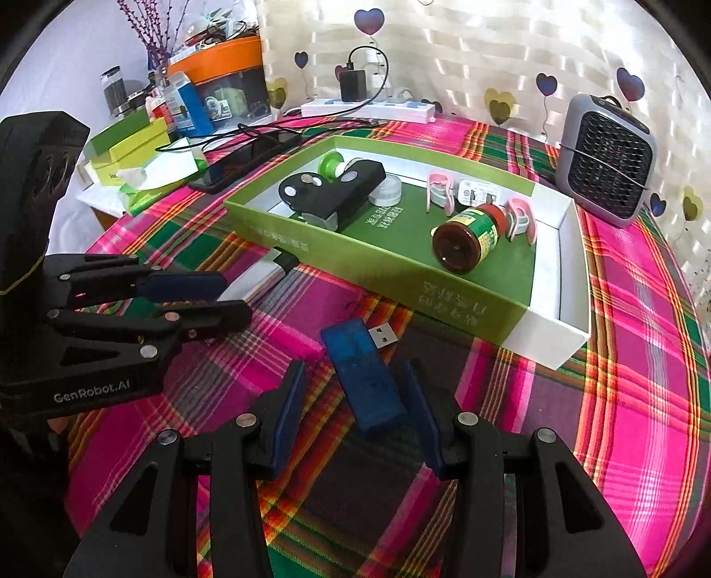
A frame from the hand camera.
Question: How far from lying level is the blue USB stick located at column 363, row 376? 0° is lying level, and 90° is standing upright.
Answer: 2 deg

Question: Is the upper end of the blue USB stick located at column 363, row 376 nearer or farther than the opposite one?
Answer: Farther

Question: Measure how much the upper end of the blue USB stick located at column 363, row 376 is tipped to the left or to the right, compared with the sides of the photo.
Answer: 21 deg left

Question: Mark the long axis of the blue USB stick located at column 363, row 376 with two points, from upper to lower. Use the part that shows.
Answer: column 342, row 321 and column 384, row 429

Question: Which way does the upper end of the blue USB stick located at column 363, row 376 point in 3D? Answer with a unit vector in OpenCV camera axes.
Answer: (-0.32, -0.69, 0.65)

